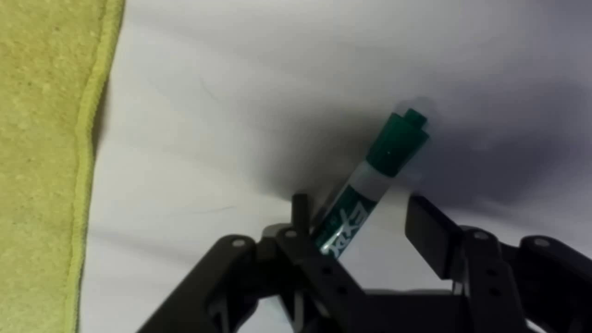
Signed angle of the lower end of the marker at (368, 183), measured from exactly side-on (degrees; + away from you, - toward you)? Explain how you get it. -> Ends: lower (320, 251); upper (418, 112)
Axis, upper to lower (right, down, forward): [-0.50, 0.82, 0.29]
Result: 13
